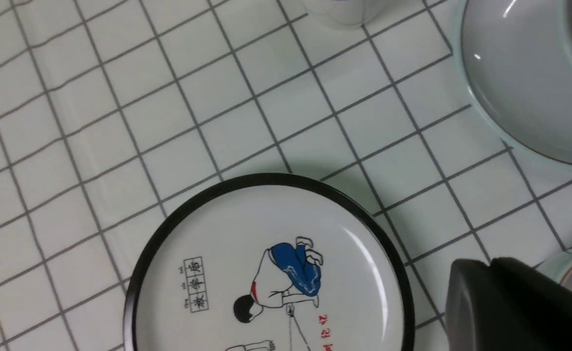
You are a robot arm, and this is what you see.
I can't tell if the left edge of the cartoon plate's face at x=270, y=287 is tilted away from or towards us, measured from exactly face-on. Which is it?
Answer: away
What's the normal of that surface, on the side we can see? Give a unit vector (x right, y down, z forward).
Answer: [-0.14, -0.12, -0.98]
